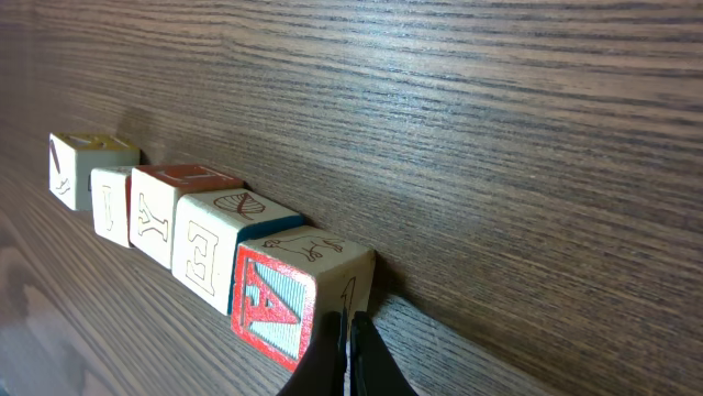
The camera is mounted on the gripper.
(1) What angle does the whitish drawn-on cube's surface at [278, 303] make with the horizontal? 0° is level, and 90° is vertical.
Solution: 3 deg
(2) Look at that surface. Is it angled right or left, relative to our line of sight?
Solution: Left
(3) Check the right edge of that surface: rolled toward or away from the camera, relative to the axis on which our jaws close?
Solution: Toward the camera
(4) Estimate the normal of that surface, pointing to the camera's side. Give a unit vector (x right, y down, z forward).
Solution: x=-0.55, y=0.07, z=-0.83
